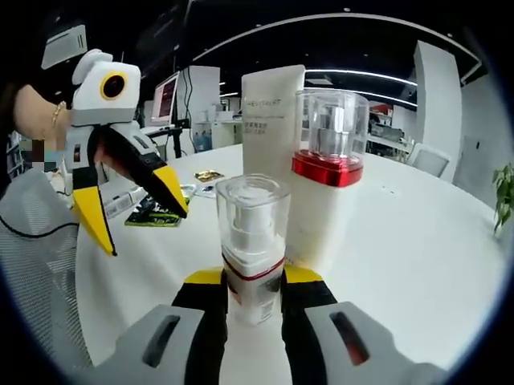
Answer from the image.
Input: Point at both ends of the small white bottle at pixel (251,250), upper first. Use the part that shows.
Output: (247,174) and (256,325)
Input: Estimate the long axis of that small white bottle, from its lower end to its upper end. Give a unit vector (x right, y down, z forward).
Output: [-0.03, -0.93, -0.35]
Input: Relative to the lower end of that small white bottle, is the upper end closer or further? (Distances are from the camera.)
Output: closer
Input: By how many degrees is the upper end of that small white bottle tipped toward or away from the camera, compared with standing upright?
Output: 5 deg away
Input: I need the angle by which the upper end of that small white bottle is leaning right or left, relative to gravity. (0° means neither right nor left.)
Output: 2 deg left
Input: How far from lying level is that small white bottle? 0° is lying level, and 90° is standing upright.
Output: 85 deg
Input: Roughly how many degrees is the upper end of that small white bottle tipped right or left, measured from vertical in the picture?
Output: 4 deg left
